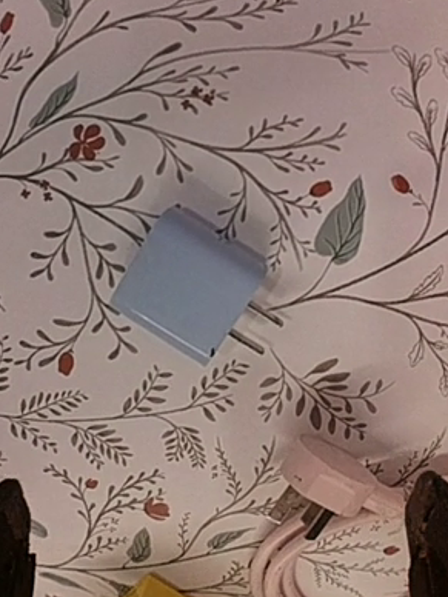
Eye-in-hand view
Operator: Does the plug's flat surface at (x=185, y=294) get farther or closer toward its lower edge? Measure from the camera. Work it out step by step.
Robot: Normal (right, down, forward): [-0.10, 0.19, -0.98]
Result: farther
